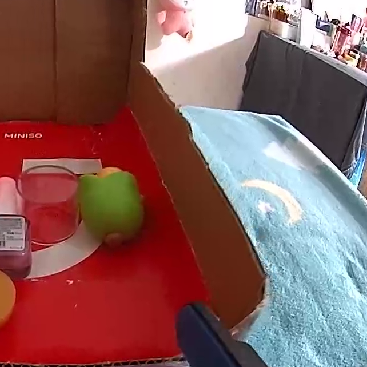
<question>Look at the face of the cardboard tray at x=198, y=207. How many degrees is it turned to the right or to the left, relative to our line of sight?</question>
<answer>to the left by 67°</answer>
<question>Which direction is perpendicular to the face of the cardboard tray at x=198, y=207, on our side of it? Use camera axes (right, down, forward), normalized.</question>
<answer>(-0.94, 0.01, -0.35)</answer>
